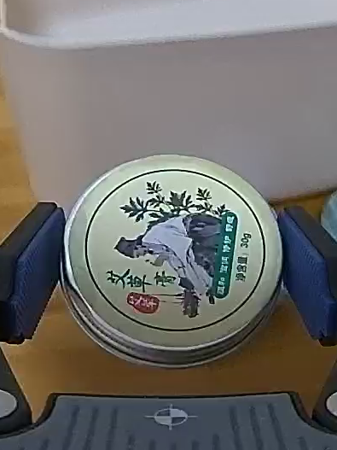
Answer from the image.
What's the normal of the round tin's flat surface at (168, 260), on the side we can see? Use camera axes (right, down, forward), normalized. x=-0.01, y=-0.34, z=-0.94
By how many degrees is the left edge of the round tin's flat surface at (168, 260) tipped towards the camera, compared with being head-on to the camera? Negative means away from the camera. -1
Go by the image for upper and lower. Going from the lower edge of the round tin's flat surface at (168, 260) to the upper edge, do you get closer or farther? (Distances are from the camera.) farther
